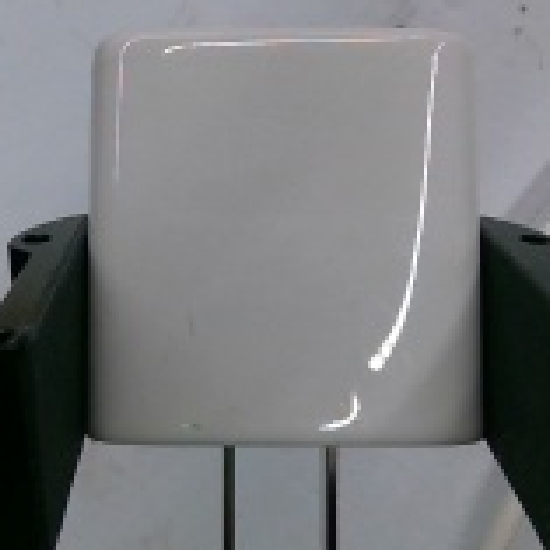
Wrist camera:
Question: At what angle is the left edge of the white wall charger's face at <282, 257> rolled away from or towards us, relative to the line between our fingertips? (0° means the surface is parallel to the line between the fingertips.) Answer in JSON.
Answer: {"direction": "away", "degrees": 3}

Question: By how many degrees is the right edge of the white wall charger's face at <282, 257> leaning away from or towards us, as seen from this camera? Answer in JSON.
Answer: {"direction": "away", "degrees": 2}

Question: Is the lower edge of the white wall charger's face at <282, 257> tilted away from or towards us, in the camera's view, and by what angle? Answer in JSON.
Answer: {"direction": "towards", "degrees": 3}

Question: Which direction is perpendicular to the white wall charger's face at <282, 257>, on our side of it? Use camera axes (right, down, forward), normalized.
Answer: (0.02, -0.03, -1.00)

